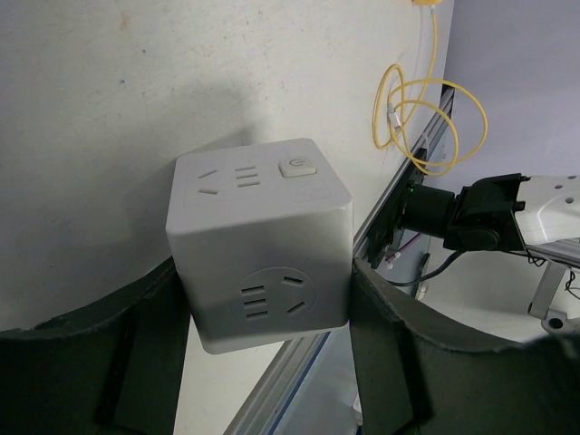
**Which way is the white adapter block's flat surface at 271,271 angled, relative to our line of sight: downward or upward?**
Down.

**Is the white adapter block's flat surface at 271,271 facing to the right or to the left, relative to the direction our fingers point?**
Right.

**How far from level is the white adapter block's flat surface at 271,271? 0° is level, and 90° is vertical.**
46°.

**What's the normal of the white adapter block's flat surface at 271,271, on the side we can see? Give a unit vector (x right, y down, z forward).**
x=0.19, y=0.47, z=-0.86

